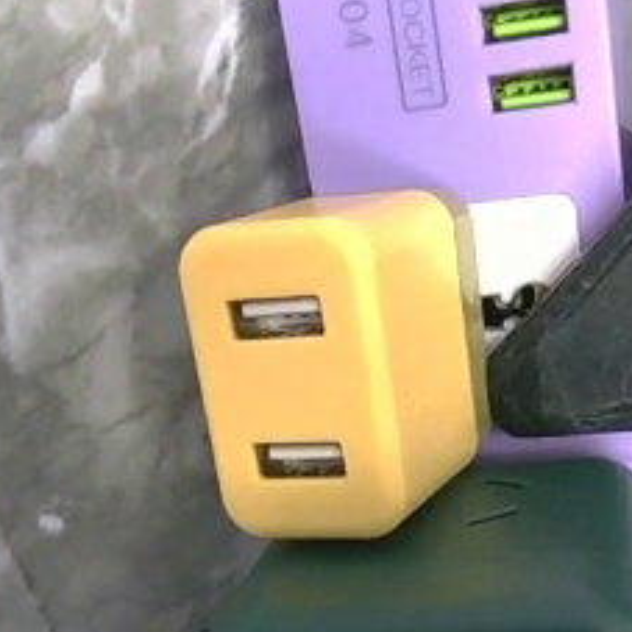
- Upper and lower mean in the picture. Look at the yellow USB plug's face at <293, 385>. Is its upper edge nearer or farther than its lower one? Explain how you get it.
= Normal (right, down, forward): x=-0.32, y=0.16, z=-0.94
Result: nearer
